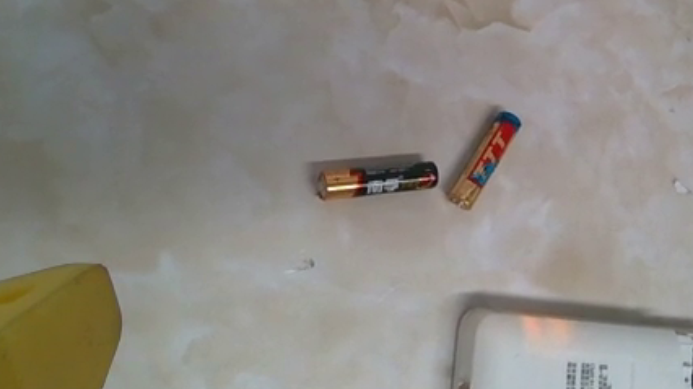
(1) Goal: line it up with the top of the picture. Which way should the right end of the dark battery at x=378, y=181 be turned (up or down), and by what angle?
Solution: turn it down by 5 deg
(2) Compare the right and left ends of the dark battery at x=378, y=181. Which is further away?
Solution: right
